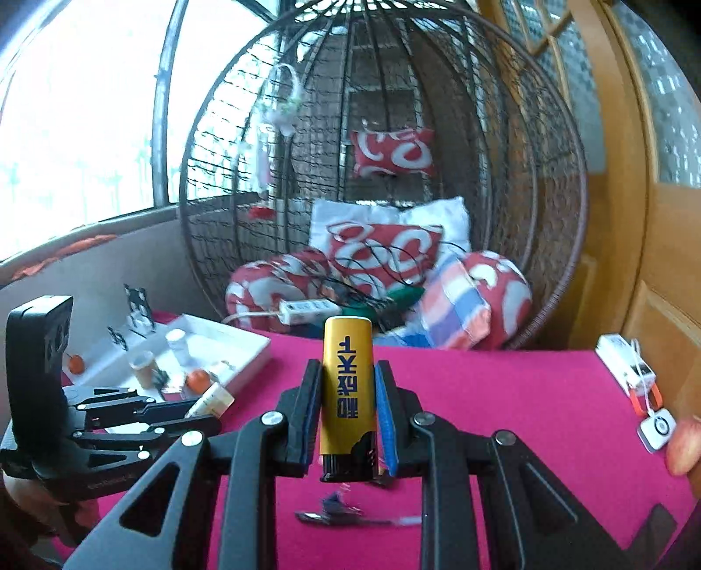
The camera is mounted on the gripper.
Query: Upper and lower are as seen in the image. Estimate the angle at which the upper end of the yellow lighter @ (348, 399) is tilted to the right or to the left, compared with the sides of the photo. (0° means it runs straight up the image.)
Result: 1° right
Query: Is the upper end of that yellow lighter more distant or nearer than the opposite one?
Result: more distant
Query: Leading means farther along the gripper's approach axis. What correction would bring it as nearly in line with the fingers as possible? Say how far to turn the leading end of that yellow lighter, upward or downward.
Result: turn it 39° down
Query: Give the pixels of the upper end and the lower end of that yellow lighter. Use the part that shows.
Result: (349, 316) and (347, 482)
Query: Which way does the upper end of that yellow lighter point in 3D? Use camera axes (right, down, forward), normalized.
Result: (0.00, -0.78, 0.62)
